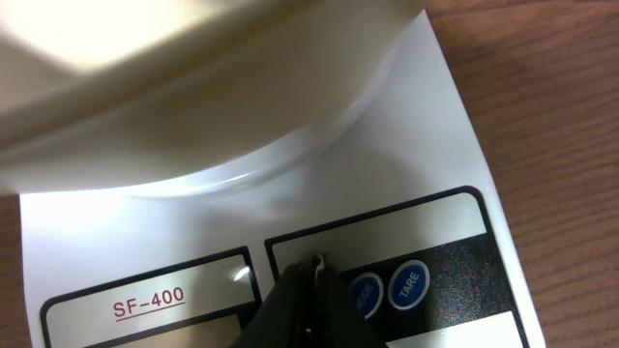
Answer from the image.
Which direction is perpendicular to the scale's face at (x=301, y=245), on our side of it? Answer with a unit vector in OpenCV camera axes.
(-0.06, -0.12, -0.99)
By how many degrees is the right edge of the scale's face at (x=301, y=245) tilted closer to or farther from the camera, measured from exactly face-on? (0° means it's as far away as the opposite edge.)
5 degrees closer
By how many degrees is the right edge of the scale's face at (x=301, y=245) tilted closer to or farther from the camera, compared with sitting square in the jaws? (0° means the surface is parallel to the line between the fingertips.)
3 degrees closer
